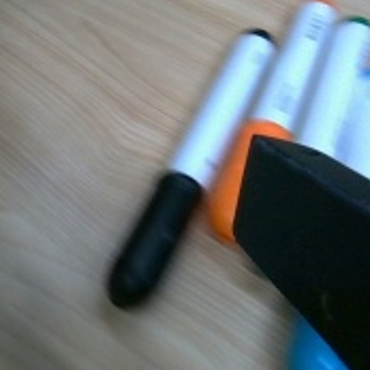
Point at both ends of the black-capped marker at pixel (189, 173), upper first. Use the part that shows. (263, 30) and (118, 306)
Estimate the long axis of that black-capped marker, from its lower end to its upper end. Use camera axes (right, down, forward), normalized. (0.37, -0.73, 0.58)
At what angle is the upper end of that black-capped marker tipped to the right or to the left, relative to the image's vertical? To the right by 28 degrees.
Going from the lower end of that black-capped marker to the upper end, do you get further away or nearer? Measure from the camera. Further away.
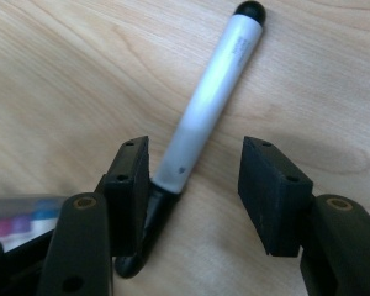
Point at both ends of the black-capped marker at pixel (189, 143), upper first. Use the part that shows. (255, 1) and (126, 278)
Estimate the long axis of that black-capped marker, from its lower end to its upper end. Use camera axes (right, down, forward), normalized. (0.42, -0.91, -0.05)
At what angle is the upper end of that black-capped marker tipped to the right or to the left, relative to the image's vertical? To the right by 25 degrees.
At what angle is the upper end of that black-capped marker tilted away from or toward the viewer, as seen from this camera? Toward the viewer by 2 degrees.
